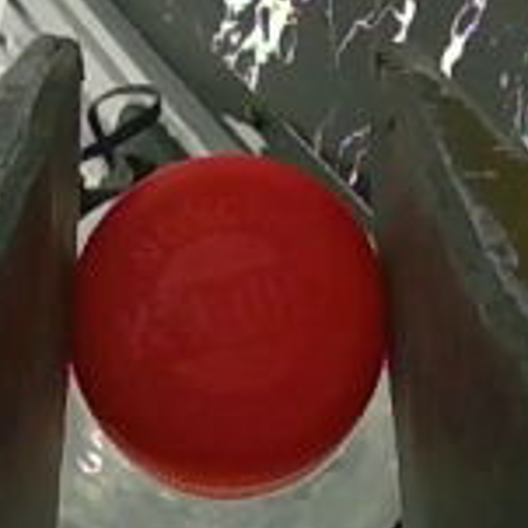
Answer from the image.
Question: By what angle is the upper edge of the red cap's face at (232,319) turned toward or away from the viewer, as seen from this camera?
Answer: 4 degrees away from the viewer

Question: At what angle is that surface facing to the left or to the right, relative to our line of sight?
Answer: 2 degrees to the right

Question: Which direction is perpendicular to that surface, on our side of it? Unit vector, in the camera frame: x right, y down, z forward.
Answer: (0.06, -0.10, -0.99)

